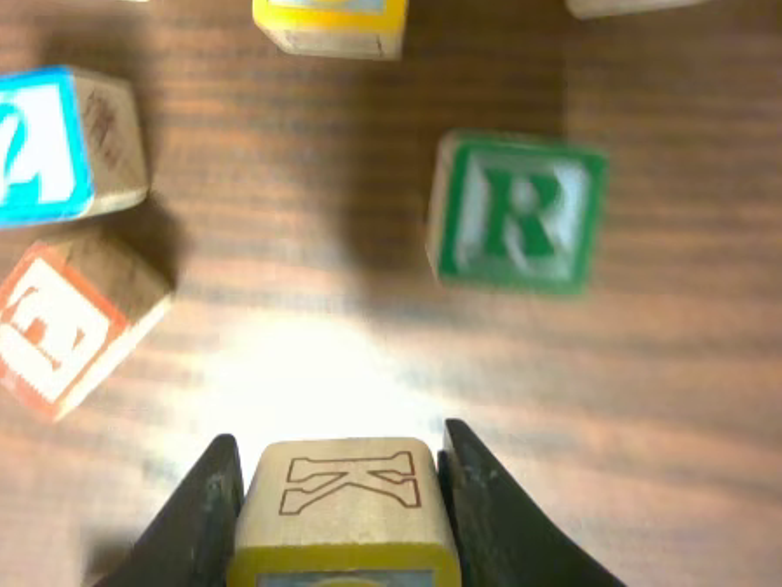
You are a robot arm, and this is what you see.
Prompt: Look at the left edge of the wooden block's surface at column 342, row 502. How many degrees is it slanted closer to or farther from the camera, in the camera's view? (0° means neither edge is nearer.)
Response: farther by 3°

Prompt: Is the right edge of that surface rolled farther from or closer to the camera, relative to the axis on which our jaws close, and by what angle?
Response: closer by 3°

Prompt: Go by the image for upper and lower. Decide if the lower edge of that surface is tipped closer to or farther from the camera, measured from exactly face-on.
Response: closer

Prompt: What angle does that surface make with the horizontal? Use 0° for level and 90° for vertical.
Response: 83°

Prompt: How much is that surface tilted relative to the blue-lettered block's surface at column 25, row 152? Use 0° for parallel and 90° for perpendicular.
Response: 83°

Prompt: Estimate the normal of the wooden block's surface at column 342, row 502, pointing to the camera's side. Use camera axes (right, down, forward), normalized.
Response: (-0.01, -0.94, -0.35)

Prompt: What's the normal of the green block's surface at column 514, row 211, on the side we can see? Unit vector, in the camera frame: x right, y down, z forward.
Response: (0.01, 0.22, -0.98)

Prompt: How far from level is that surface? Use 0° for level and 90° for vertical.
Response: 1°

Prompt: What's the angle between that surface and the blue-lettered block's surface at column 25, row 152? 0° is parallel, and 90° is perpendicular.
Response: 1°

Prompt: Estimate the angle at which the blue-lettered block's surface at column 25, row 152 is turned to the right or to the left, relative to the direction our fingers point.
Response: left by 7°

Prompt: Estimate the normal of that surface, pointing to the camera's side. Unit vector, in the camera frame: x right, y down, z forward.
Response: (-0.01, 0.23, -0.97)

